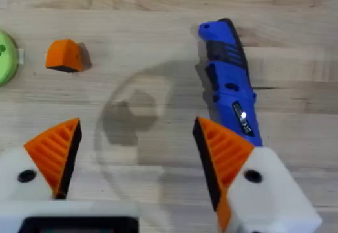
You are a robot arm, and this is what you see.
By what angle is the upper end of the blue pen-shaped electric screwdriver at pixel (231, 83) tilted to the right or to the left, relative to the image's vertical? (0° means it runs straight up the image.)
13° left
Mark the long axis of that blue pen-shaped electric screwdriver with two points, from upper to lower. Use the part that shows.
(216, 18) and (247, 148)
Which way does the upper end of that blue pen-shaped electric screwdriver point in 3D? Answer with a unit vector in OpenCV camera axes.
x=-0.23, y=-0.97, z=-0.06
